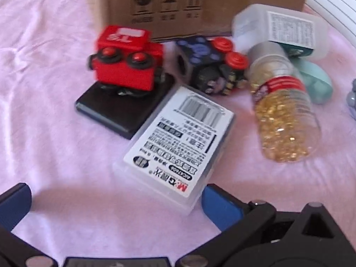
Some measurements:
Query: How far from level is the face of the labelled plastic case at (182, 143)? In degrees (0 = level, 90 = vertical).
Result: 2°
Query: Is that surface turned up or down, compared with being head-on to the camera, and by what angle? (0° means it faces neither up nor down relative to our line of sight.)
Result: 33° up
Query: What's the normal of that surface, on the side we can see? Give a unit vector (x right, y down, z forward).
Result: x=0.15, y=-0.57, z=-0.81
